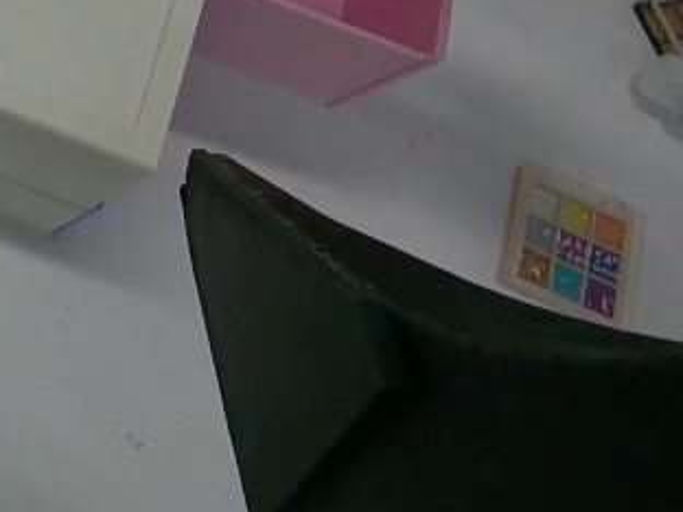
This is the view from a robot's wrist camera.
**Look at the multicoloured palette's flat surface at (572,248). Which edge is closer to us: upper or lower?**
Lower.

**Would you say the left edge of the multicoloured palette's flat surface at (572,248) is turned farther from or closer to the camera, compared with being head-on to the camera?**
Closer.

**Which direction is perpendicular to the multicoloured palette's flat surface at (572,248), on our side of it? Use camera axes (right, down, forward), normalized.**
[0.49, -0.13, -0.86]

